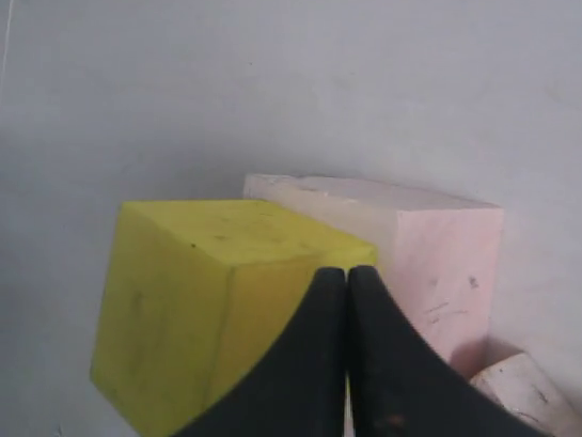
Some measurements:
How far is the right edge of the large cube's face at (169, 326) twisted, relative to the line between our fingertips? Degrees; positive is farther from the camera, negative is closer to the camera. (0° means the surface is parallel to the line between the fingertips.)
-43

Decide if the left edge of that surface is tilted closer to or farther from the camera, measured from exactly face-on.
Farther from the camera

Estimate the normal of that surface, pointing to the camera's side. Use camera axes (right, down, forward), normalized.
x=-0.73, y=0.00, z=-0.69

